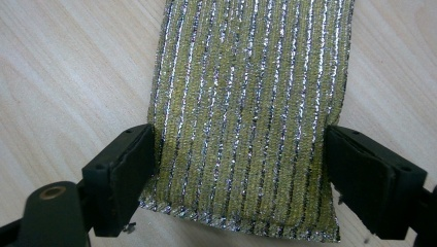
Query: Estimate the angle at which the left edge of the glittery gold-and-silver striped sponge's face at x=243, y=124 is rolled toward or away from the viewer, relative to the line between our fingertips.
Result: Away by 3 deg.
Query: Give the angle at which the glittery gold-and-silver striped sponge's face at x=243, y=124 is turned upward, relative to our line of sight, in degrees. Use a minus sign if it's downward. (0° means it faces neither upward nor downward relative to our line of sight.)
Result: 5
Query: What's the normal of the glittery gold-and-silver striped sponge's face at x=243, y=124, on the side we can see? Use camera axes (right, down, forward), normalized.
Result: [-0.05, -0.09, -0.99]
